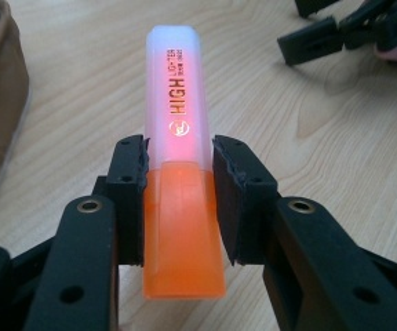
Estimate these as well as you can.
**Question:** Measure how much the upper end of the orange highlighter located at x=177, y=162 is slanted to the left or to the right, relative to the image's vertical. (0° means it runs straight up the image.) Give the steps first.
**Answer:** Ends: upper x=171, y=25; lower x=184, y=298
Result: To the left by 3 degrees.

